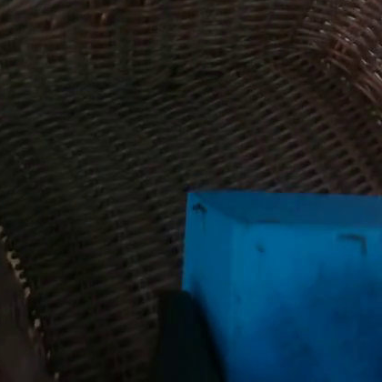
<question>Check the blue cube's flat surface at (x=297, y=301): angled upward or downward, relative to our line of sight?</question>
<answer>Down.</answer>
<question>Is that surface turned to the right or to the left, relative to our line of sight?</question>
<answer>Right.</answer>
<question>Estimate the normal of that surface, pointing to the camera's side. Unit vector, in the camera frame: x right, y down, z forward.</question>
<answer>x=0.14, y=0.14, z=-0.98</answer>
